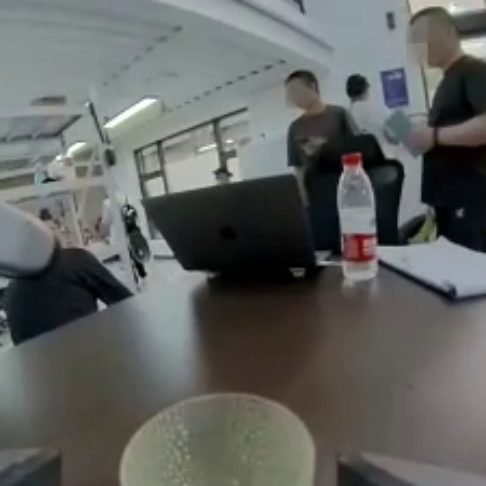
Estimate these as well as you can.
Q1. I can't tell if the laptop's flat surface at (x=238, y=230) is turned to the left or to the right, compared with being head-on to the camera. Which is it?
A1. To the left.

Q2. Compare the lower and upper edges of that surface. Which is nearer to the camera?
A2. The upper edge.

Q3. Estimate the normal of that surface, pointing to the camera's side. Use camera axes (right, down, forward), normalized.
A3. x=-0.22, y=0.69, z=-0.69

